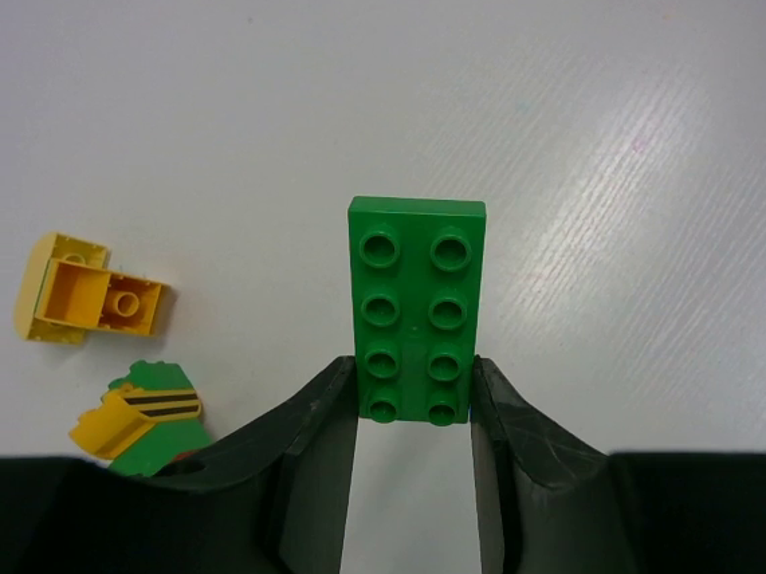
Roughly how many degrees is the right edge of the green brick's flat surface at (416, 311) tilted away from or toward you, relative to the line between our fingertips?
3° toward me
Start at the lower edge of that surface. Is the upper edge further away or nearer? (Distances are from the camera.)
nearer
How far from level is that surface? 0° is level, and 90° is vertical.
35°
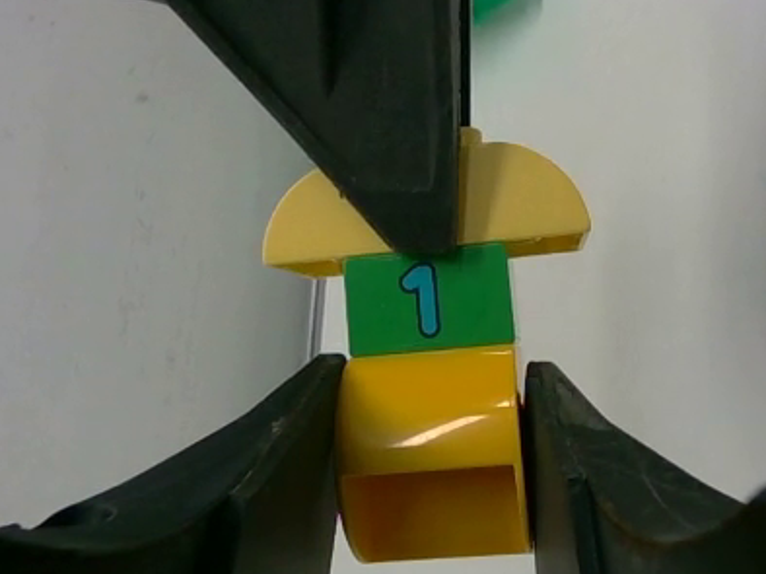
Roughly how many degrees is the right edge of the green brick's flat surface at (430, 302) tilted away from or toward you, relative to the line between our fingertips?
6° toward me
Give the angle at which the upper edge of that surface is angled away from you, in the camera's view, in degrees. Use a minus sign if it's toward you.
3
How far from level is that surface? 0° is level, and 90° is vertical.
42°
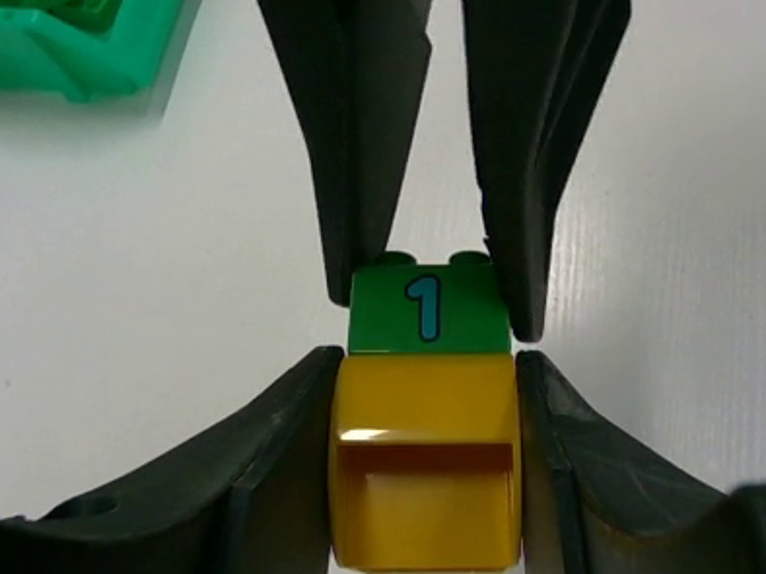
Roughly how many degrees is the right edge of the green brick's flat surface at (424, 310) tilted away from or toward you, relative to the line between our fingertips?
1° toward me
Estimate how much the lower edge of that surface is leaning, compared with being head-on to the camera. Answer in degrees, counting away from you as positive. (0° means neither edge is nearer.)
-34
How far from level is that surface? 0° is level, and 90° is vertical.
14°
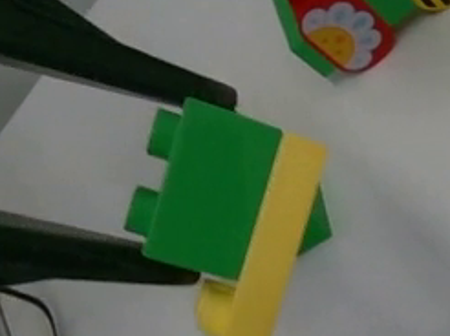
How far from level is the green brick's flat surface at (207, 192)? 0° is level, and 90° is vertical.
56°
